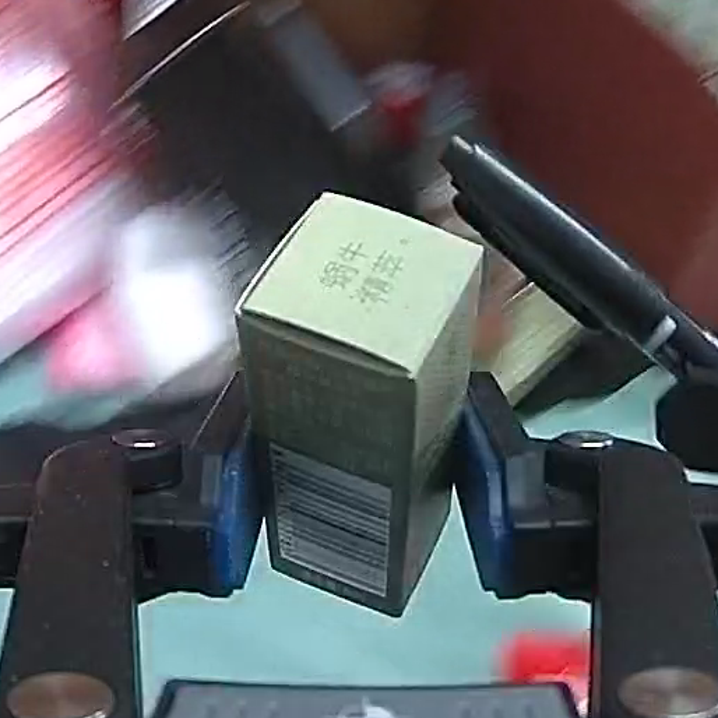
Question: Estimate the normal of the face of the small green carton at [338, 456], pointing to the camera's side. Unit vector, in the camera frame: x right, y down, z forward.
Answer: (-0.39, 0.69, -0.62)

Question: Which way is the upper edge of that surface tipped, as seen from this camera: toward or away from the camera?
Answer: toward the camera

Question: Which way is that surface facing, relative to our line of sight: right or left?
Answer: left

